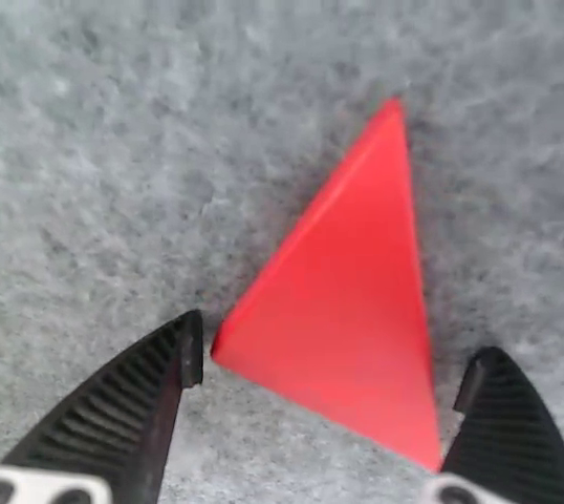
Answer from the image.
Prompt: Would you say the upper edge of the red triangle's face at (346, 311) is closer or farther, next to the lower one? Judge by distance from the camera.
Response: closer

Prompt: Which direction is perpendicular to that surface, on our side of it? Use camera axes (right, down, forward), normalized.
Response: x=-0.09, y=0.52, z=-0.85

